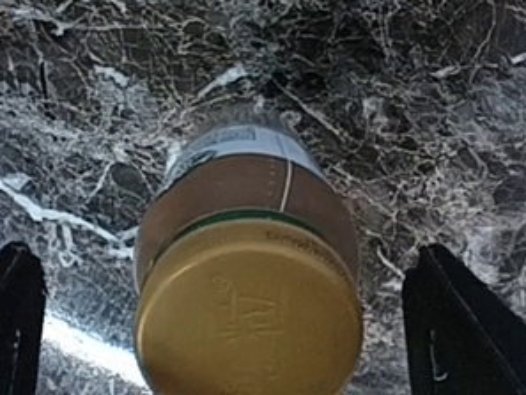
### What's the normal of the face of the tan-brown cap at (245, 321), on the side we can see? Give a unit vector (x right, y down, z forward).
[0.06, 0.15, -0.99]

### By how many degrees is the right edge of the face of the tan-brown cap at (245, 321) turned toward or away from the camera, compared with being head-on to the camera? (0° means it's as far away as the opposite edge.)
2 degrees away

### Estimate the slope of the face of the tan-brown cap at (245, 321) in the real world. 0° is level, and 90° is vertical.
6 degrees

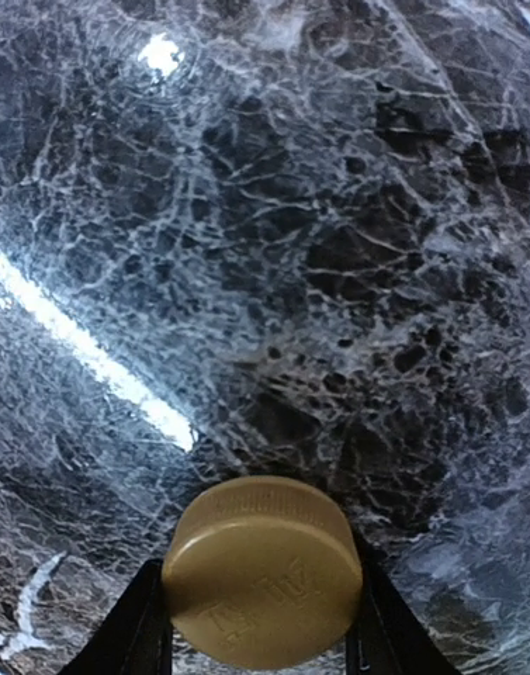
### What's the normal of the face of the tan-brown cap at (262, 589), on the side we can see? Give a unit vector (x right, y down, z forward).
[-0.05, 0.17, -0.98]

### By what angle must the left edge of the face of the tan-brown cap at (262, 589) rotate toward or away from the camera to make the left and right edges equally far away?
turn it 4 degrees toward the camera

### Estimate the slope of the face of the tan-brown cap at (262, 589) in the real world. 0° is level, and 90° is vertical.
6 degrees

